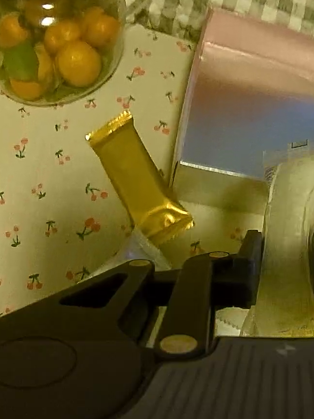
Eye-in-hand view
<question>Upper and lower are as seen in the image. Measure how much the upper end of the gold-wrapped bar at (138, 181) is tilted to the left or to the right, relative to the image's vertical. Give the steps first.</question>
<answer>Ends: upper (107, 120); lower (173, 240)
Result: left by 29°</answer>
